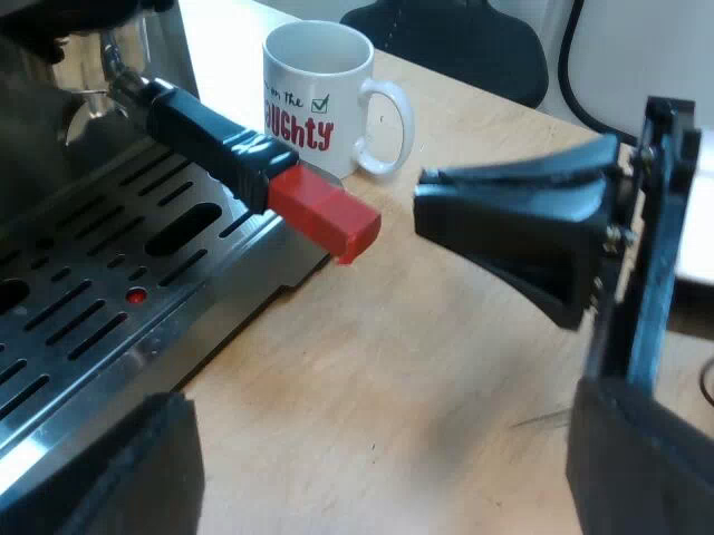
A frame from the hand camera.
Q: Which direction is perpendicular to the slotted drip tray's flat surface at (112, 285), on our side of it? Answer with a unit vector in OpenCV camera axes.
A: [0.09, -0.70, -0.70]
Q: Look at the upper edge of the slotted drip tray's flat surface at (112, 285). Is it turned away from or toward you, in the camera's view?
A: away
